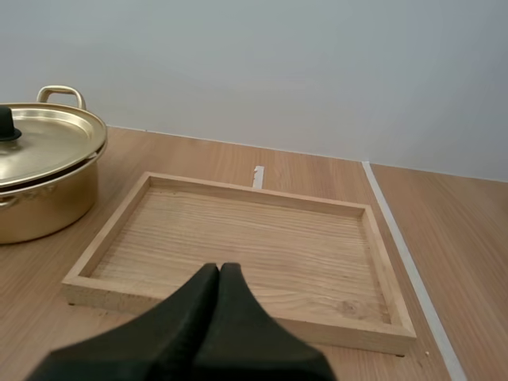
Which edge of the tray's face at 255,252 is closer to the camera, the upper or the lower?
the lower edge
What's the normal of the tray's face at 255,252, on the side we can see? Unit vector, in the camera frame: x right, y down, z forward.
x=0.11, y=-0.81, z=-0.58
